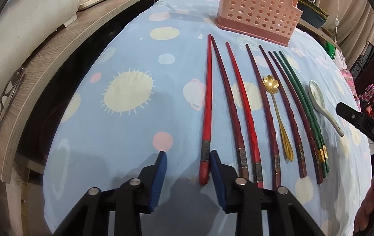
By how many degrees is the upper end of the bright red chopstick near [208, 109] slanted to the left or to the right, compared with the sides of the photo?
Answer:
right by 3°
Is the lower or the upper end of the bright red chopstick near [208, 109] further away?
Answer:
upper
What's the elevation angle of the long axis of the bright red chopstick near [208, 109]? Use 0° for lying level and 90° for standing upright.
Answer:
0°
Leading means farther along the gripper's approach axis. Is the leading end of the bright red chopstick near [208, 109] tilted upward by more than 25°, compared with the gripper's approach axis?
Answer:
yes
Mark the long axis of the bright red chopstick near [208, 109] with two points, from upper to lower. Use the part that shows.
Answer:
[209, 34] and [202, 185]
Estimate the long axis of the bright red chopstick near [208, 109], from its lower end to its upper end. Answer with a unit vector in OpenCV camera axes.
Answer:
(0.11, -0.87, 0.48)
